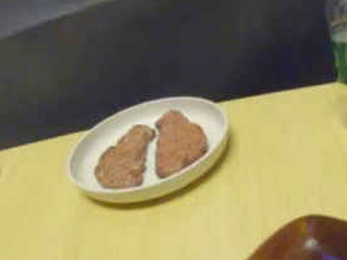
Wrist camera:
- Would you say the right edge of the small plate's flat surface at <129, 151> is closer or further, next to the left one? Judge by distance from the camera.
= Closer.
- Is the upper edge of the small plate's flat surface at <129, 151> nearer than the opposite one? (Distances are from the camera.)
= No.
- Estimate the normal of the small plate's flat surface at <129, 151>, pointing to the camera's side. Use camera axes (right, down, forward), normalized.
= [-0.34, -0.80, -0.50]
